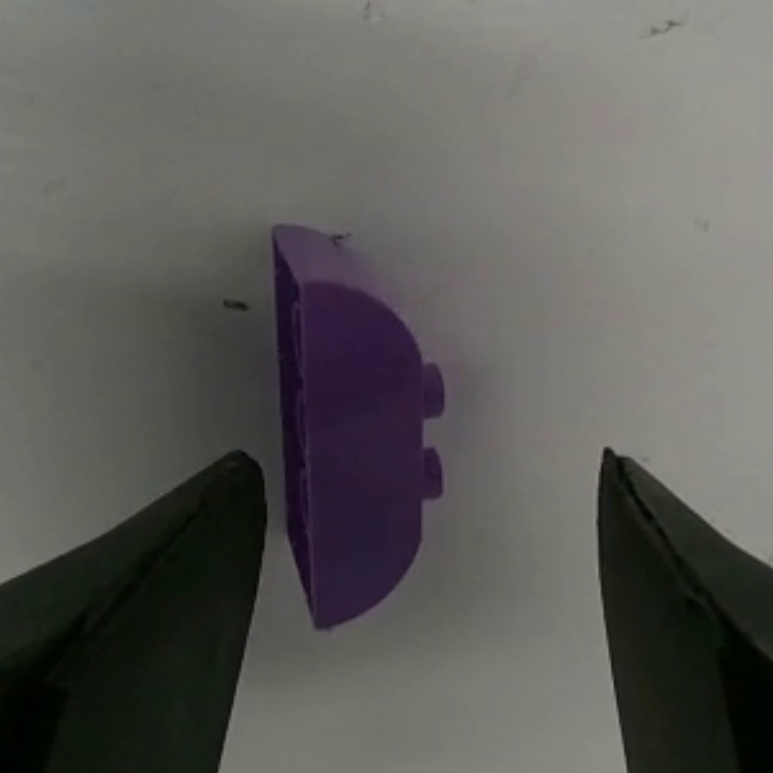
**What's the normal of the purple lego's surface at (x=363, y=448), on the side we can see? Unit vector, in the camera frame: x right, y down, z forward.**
x=0.25, y=0.40, z=-0.88

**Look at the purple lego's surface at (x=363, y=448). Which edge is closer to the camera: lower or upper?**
upper

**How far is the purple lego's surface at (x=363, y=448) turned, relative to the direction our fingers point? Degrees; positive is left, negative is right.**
-21

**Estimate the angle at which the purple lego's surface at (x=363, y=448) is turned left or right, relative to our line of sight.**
15 degrees right

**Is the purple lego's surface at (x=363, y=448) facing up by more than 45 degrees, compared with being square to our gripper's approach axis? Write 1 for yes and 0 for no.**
0

